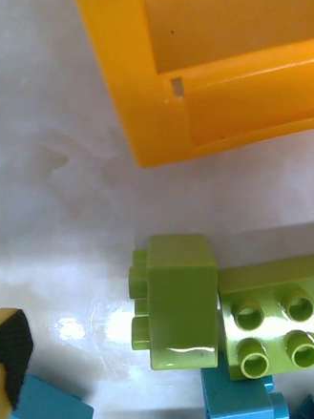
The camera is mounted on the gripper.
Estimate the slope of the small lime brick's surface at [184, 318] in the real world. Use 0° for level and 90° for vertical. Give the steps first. Normal (right, down, forward): x=-0.01, y=0.18, z=-0.98
Up: x=-0.01, y=0.20, z=-0.98
Result: 1 degree
